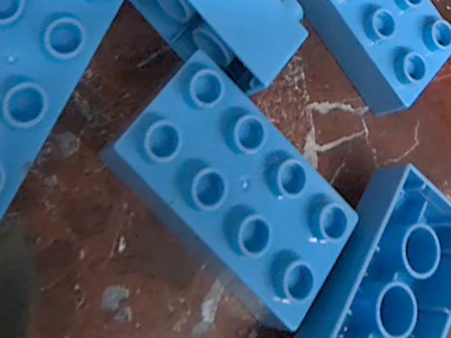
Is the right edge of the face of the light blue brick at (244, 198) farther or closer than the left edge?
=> farther
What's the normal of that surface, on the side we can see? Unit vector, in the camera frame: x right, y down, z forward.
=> (0.36, -0.07, -0.93)
